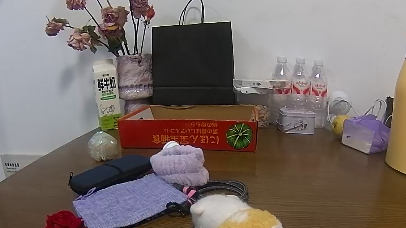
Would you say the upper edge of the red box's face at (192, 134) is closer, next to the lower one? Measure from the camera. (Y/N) Y
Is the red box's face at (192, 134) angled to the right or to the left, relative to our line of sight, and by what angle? Left by 11°.
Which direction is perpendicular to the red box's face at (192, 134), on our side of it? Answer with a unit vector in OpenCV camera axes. x=-0.15, y=0.22, z=-0.96
